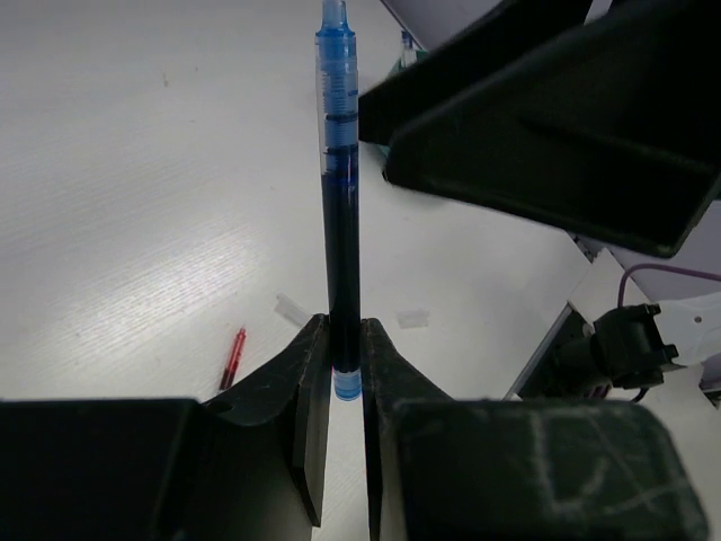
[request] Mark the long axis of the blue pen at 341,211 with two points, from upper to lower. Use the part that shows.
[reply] 336,0 and 346,399
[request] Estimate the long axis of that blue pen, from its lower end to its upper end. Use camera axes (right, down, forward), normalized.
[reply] x=0.00, y=-0.86, z=-0.51
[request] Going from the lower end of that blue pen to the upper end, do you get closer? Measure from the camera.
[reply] yes
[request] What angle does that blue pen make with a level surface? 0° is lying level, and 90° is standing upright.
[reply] 49°
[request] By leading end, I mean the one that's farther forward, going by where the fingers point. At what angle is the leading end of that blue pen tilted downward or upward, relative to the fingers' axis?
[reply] up by 70°
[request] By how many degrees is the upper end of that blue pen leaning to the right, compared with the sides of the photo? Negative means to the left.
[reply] -1
